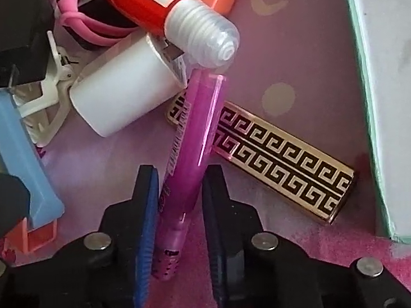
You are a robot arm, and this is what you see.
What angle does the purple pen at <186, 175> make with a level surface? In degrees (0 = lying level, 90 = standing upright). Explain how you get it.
Ends: upper <211, 70>; lower <158, 278>
Axis, lower to upper (right, down, forward): x=0.24, y=-0.95, z=-0.18
Up: x=-0.33, y=-0.24, z=-0.91
Result: 18 degrees
